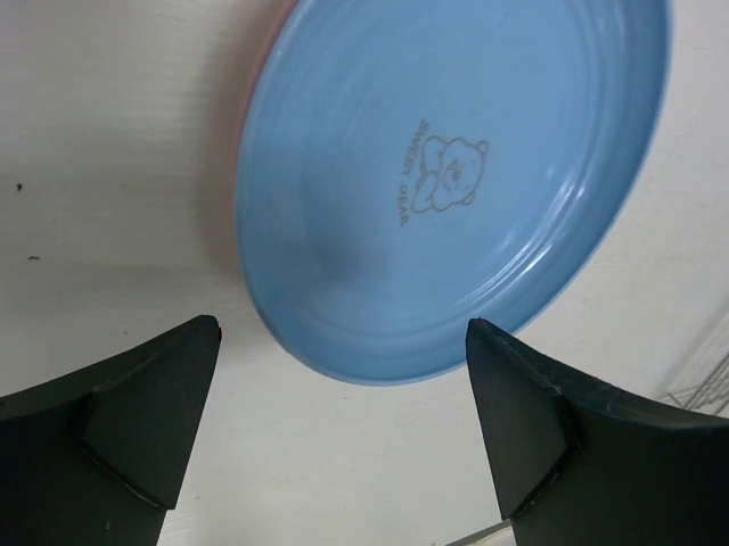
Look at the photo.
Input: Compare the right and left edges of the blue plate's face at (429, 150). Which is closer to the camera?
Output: left
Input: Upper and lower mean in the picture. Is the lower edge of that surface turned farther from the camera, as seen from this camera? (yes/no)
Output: yes
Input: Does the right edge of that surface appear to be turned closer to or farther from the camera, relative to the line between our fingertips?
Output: farther
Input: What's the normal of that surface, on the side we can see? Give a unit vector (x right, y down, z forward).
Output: x=0.44, y=0.54, z=-0.72
